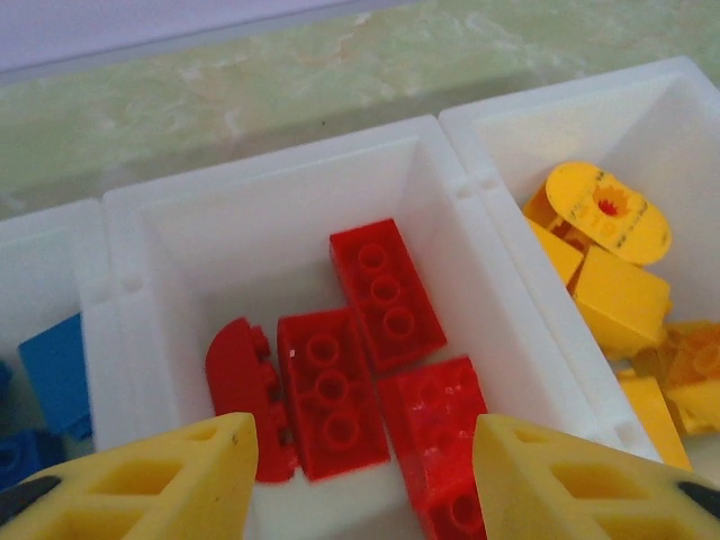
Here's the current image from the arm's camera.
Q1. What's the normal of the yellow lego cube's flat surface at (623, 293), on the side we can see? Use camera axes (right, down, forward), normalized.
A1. x=0.09, y=-0.43, z=-0.90

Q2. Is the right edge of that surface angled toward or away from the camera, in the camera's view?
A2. away from the camera

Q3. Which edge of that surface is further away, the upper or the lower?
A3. the upper edge

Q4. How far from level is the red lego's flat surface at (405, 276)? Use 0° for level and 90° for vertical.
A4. 6 degrees

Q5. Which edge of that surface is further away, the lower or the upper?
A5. the upper edge

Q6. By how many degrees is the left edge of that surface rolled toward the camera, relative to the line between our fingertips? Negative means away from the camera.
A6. 2

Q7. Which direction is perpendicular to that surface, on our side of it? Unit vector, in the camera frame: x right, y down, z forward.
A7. x=0.02, y=-0.32, z=-0.95

